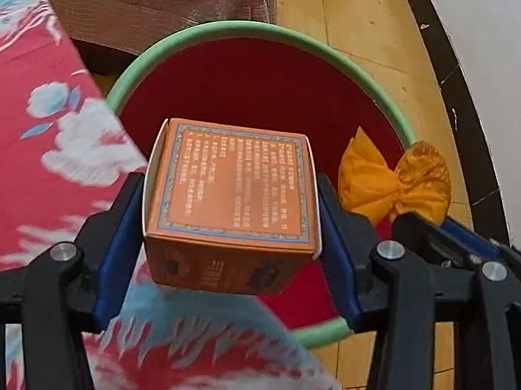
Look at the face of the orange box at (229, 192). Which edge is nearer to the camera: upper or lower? lower
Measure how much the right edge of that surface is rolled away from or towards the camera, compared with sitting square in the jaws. 5 deg away
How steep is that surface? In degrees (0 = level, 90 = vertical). 10 deg
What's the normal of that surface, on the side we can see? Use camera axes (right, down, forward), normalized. (0.15, -0.45, -0.88)
